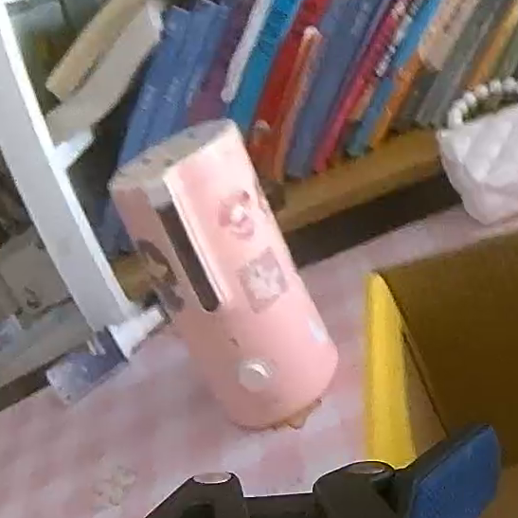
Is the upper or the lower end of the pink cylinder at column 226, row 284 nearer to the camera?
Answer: the upper end
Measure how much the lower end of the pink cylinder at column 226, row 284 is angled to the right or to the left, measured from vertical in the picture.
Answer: 26° to the right
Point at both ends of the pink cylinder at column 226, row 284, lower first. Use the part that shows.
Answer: column 300, row 422 and column 164, row 141
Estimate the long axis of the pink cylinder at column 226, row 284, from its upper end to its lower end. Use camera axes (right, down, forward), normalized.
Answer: (0.41, 0.84, 0.35)
